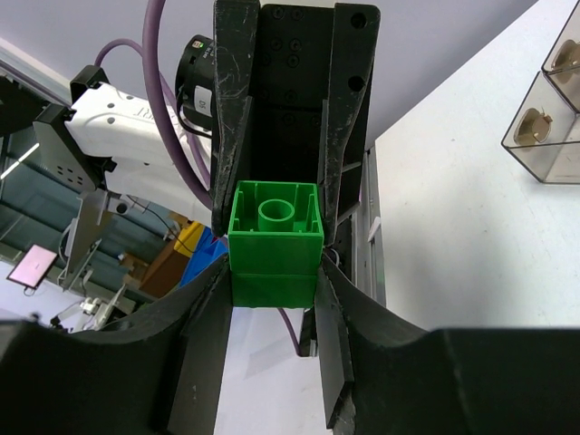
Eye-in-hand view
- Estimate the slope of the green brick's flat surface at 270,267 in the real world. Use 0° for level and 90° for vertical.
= 88 degrees
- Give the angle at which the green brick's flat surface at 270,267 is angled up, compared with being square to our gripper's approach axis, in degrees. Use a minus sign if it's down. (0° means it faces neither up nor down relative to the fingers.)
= 14
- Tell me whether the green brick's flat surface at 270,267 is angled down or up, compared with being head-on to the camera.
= down
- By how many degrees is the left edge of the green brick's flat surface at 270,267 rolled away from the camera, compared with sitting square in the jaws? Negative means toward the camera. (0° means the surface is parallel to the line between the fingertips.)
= -2
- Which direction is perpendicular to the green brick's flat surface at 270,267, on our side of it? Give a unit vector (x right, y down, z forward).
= x=0.03, y=0.58, z=-0.81
